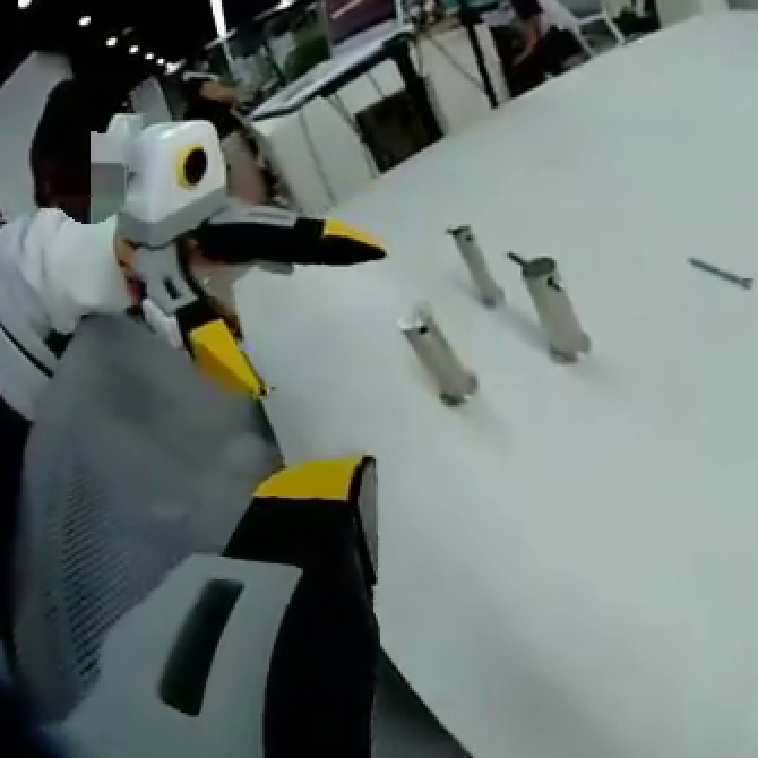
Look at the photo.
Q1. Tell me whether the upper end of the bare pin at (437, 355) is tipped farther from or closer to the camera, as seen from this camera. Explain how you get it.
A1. Ends: upper (408, 310); lower (467, 399)
Axis, lower to upper (right, down, forward): [-0.51, -0.64, -0.58]
Result: Closer

